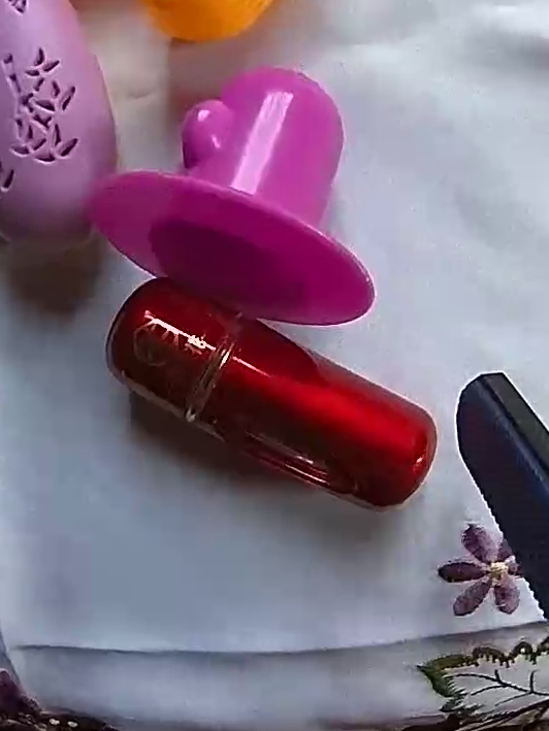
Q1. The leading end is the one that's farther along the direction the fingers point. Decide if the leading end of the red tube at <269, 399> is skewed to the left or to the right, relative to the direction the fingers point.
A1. to the left

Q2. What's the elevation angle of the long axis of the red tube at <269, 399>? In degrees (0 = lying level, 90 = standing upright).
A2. 1°

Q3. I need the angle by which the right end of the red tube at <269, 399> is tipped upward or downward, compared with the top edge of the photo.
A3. 28° downward

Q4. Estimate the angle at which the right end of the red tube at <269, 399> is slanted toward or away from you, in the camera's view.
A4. 3° away from me

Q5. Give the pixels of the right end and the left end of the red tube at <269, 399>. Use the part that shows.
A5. <424, 476> and <118, 313>

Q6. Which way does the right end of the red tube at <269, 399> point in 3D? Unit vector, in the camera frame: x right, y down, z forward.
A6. [0.88, 0.48, 0.03]

